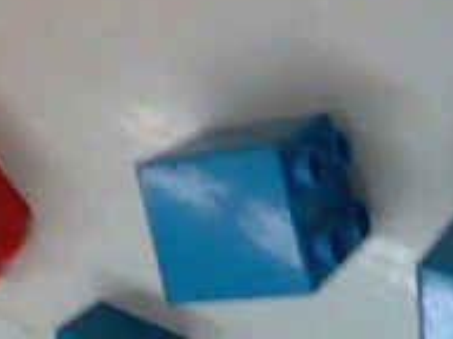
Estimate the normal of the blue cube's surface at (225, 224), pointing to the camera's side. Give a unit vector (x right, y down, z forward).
[-0.46, 0.28, -0.84]
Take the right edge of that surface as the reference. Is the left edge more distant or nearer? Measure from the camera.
More distant.
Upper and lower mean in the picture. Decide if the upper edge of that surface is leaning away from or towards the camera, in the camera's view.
Towards.
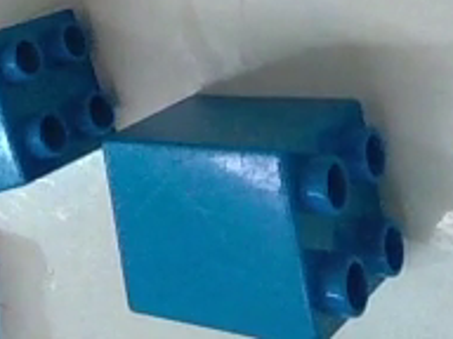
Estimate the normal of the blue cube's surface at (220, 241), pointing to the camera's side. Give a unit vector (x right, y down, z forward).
[-0.52, 0.32, -0.79]
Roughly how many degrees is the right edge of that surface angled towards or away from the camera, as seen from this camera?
Towards by 34 degrees.
